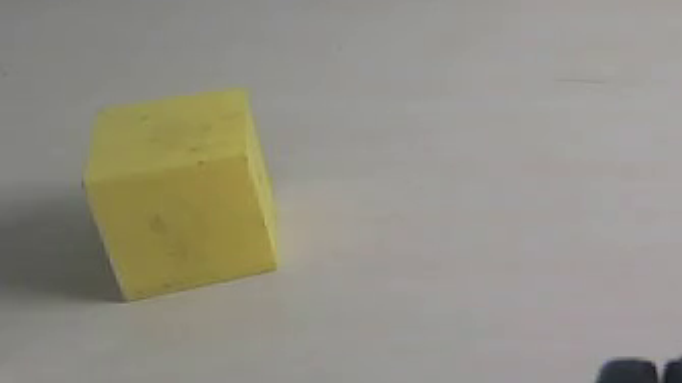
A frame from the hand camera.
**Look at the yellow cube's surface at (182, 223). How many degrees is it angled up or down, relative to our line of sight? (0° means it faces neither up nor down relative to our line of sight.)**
Down by 34 deg.

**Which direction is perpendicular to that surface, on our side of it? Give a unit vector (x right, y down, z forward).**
x=0.09, y=0.53, z=-0.84

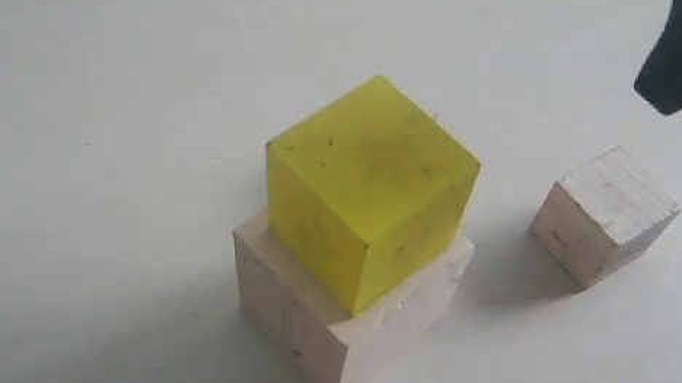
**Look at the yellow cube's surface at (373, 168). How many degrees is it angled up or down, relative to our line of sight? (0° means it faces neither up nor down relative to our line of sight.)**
Up by 36 deg.

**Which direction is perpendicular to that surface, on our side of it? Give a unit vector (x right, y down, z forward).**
x=0.07, y=-0.56, z=-0.82

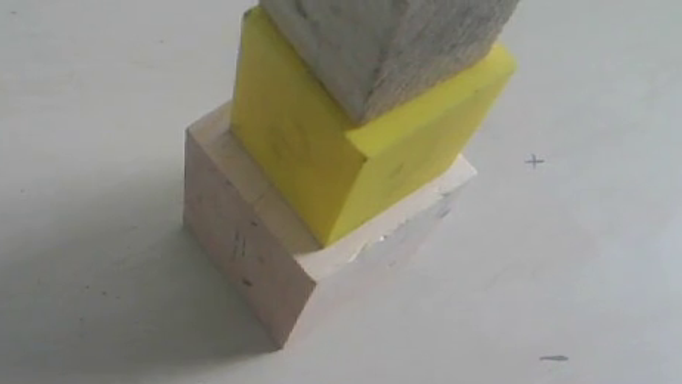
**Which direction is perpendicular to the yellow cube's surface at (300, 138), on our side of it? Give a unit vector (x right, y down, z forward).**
x=-0.75, y=0.47, z=-0.46

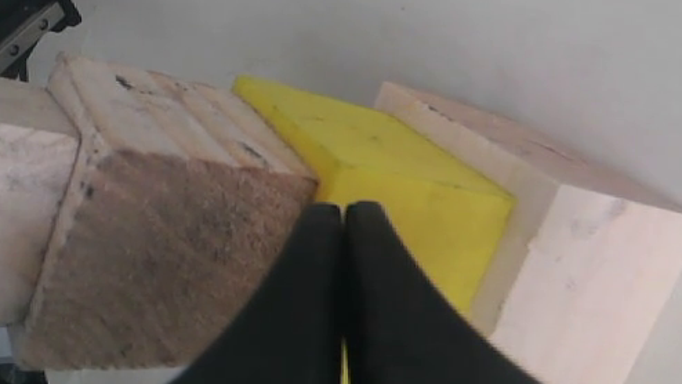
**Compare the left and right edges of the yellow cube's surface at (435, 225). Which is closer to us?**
The left edge.

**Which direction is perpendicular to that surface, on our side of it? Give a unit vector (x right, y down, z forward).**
x=0.50, y=0.40, z=-0.77

